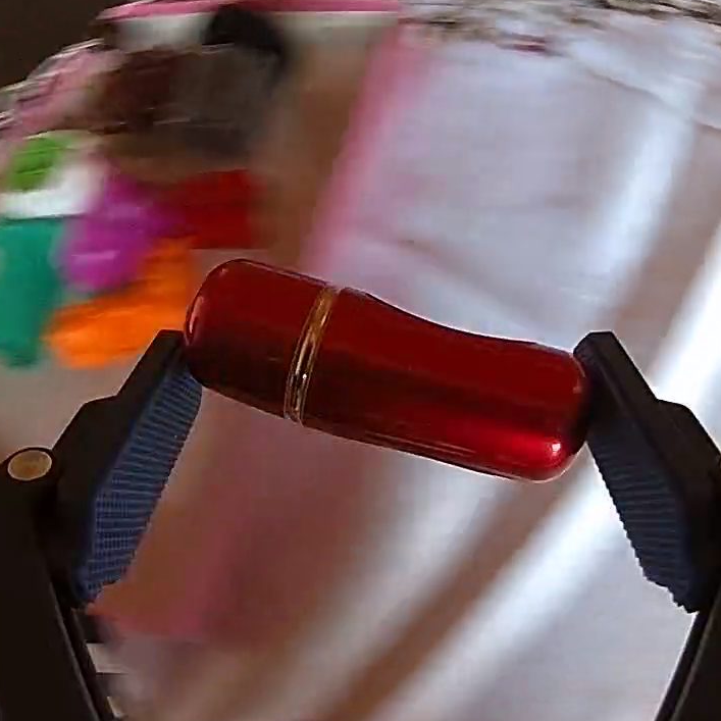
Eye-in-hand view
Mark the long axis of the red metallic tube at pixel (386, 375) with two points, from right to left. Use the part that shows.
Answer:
(584, 436) and (192, 301)
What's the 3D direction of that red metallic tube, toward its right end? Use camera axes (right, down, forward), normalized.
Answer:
(0.94, 0.34, -0.04)
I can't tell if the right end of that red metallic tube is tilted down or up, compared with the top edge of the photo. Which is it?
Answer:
down
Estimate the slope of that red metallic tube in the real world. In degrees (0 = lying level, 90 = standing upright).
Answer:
12 degrees
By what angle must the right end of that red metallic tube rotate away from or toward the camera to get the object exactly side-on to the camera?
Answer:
0 degrees
